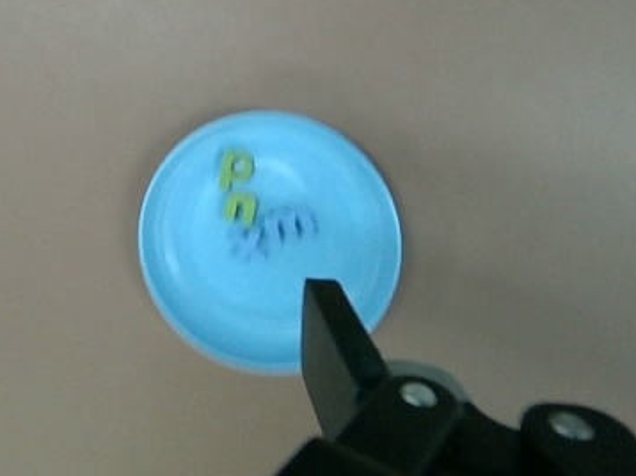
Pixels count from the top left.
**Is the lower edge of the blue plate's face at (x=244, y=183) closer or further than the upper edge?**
Further

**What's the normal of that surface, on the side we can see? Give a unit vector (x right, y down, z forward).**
[0.06, 0.25, -0.97]

